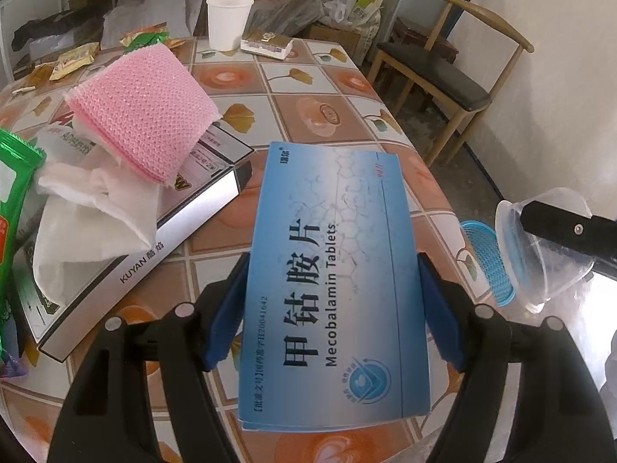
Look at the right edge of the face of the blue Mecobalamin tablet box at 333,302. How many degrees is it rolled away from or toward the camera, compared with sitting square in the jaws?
away from the camera by 8 degrees
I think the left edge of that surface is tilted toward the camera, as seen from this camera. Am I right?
yes
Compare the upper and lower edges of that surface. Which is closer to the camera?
the lower edge
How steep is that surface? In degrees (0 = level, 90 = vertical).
7 degrees
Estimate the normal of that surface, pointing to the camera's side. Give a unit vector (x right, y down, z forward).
x=0.09, y=-0.48, z=-0.87
